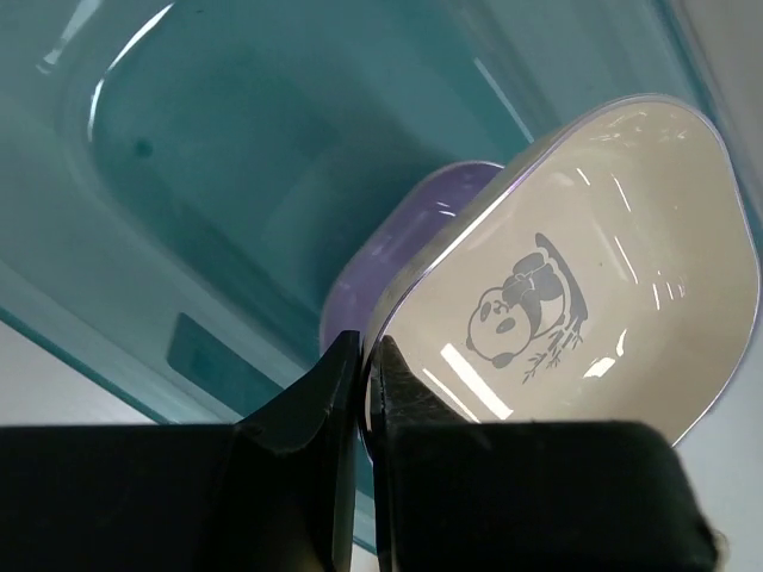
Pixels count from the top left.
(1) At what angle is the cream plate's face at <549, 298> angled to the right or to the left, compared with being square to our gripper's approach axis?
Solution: 20° right.
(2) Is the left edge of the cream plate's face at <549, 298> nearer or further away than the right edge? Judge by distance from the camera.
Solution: Nearer.
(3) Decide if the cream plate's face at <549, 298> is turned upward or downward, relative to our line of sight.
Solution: Down.
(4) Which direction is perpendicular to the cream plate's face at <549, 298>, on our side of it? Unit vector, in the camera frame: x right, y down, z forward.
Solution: [0.27, 0.24, -0.93]
